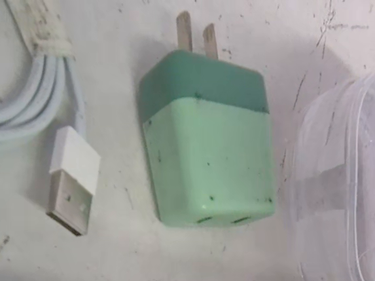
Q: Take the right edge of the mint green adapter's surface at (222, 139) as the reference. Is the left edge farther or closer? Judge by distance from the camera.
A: closer
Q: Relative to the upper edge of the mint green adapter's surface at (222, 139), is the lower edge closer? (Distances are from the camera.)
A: yes
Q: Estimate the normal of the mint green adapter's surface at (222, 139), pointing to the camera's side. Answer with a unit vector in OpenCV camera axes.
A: (0.56, -0.31, -0.77)
